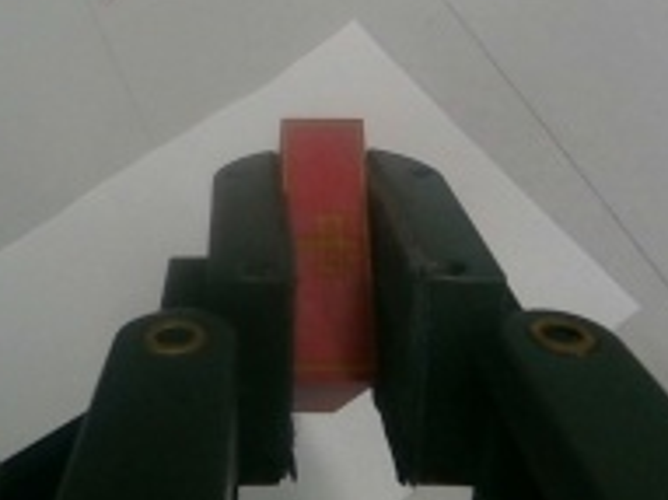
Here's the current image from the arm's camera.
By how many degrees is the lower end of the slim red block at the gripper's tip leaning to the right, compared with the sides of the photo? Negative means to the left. 2
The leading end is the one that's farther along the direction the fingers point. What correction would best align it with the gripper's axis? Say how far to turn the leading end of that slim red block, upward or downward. Turn it down by 45°.
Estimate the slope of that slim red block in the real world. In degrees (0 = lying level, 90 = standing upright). 1°.
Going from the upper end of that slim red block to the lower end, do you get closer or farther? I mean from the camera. Closer.
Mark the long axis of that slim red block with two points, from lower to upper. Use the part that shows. column 335, row 410 and column 324, row 119
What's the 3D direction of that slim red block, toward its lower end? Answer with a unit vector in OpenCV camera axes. (0.04, 0.93, -0.37)
